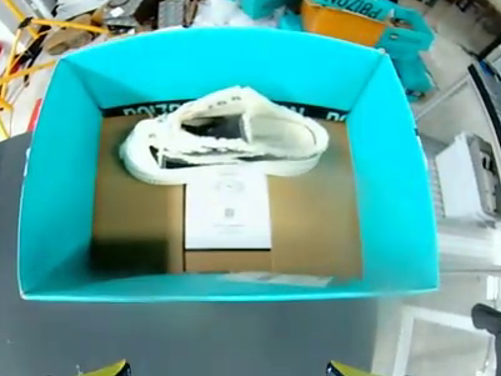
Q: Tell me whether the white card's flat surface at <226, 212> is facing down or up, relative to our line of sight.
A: Up.
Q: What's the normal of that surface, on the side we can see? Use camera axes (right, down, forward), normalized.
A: (0.09, -0.30, -0.95)
